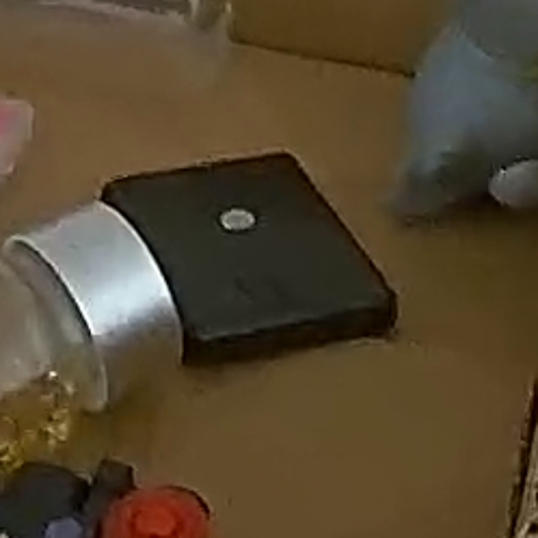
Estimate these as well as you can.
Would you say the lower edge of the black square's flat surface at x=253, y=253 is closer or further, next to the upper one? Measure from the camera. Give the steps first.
Normal (right, down, forward): (0.07, -0.79, -0.61)
Result: Closer

